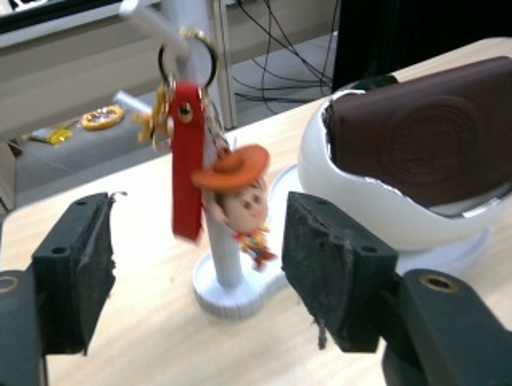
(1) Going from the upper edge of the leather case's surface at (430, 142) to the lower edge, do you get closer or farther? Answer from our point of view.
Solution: Farther
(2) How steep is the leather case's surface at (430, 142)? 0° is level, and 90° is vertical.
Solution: 73°
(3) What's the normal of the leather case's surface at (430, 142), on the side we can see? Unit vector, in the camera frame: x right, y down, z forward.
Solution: x=0.02, y=0.34, z=-0.94
